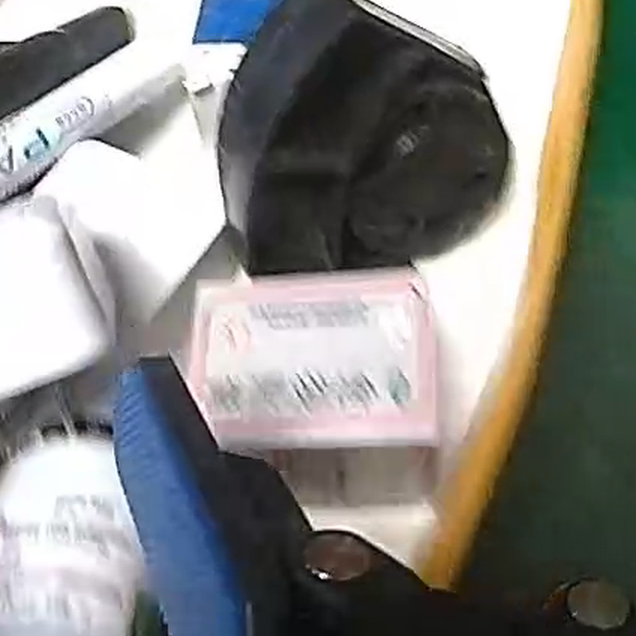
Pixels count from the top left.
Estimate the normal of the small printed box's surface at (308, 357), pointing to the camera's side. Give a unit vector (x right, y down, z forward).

(-0.10, -0.52, -0.85)

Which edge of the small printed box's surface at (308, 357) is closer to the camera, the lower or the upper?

the lower edge

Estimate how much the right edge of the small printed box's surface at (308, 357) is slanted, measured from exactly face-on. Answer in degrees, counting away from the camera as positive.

-7

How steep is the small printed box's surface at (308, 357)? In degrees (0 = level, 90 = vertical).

8 degrees

